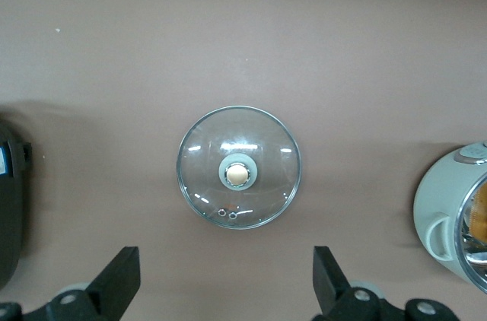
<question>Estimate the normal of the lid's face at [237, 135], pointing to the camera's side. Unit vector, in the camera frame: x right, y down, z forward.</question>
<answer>[-0.02, 0.17, -0.99]</answer>
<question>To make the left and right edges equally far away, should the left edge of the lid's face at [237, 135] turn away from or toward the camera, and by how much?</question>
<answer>turn it 2° toward the camera</answer>
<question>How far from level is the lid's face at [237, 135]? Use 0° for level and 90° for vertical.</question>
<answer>0°</answer>
